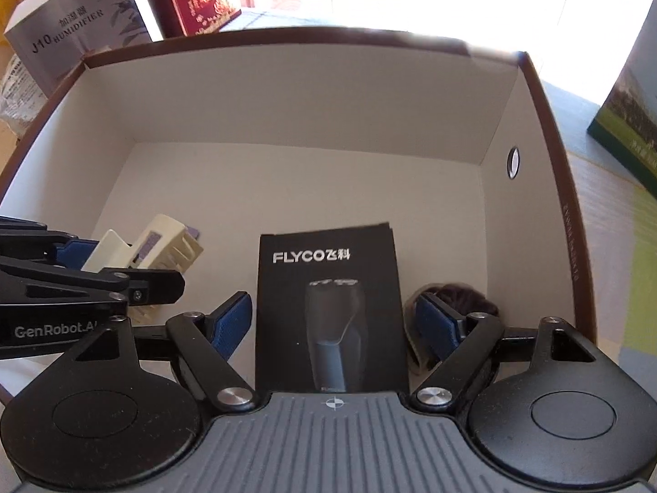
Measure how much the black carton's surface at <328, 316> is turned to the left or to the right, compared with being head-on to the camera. 5° left
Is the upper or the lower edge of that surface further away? Upper
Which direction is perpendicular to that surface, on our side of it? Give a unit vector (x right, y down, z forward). x=-0.07, y=-0.41, z=-0.91
